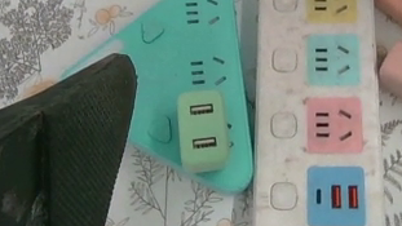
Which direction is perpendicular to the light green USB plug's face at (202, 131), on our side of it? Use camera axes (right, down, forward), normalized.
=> (-0.12, -0.18, -0.98)
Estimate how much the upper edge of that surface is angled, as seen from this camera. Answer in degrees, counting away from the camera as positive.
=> 8
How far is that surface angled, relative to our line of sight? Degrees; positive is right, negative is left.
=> -7
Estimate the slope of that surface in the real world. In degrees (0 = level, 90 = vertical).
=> 6°
